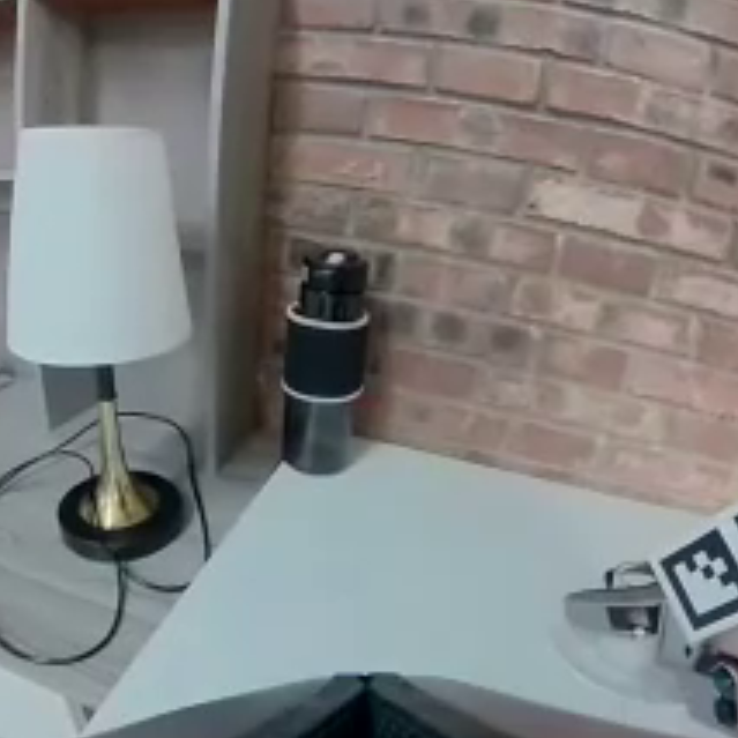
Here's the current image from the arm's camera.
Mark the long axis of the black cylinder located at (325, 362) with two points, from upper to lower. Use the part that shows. (342, 250) and (310, 472)
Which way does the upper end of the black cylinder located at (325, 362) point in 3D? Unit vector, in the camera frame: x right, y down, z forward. (0.17, -0.93, -0.32)
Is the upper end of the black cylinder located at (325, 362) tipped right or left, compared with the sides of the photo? right
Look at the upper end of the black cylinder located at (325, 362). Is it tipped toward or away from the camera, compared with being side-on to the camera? toward
